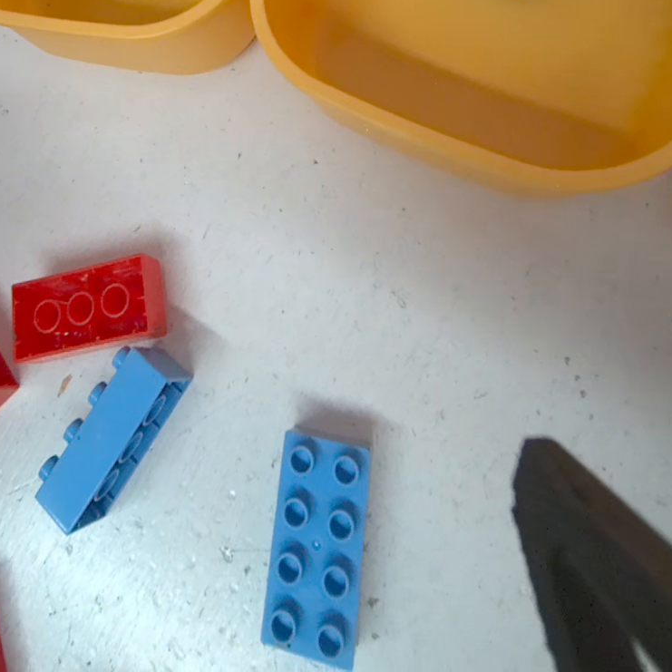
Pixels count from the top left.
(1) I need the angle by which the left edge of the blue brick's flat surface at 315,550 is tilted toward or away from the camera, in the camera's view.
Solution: Away by 8 deg
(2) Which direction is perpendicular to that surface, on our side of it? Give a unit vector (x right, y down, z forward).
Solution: (-0.10, -0.03, -0.99)
